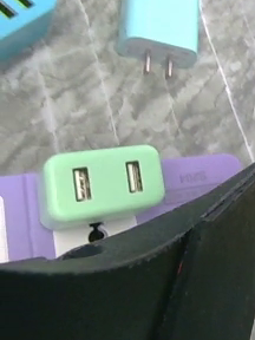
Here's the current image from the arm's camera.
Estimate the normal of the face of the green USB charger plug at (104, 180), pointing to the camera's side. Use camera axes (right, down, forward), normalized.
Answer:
[0.19, -0.15, -0.97]
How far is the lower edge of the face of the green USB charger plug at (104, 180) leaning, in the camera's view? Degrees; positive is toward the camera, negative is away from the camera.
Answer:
8
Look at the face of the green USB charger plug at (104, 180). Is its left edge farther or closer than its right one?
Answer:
Closer
